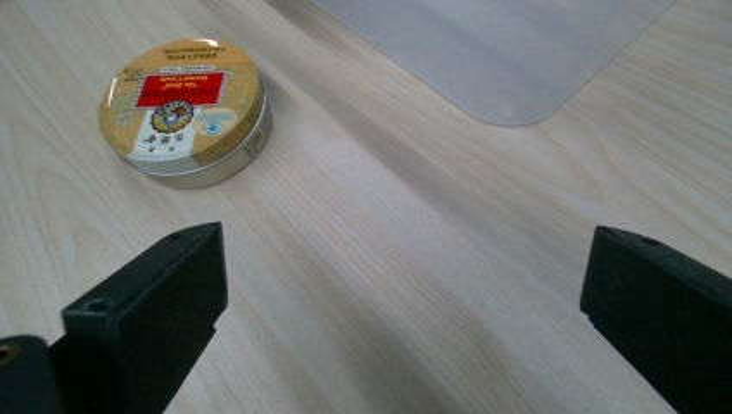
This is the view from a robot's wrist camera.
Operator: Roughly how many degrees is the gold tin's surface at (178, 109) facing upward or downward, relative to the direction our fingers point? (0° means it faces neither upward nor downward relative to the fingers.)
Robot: upward by 44°
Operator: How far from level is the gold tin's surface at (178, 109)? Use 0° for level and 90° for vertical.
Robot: 1°
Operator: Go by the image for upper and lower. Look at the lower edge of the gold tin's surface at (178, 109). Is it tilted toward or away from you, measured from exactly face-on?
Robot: toward me
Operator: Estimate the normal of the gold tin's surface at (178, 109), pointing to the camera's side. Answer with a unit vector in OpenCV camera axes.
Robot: x=-0.06, y=-0.45, z=-0.89
